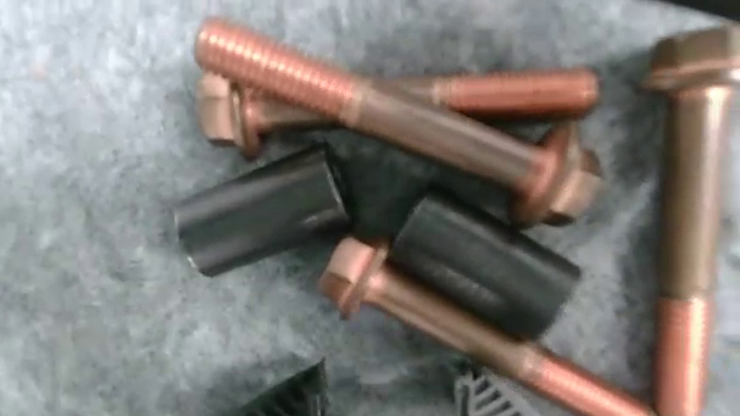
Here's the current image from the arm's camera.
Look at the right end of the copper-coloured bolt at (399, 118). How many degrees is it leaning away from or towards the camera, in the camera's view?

2 deg towards.

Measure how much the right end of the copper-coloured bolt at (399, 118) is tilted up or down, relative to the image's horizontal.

22 deg down.

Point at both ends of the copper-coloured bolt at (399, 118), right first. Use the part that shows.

(595, 196) and (197, 37)

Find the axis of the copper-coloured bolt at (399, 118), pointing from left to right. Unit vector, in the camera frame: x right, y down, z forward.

(0.93, 0.37, -0.02)

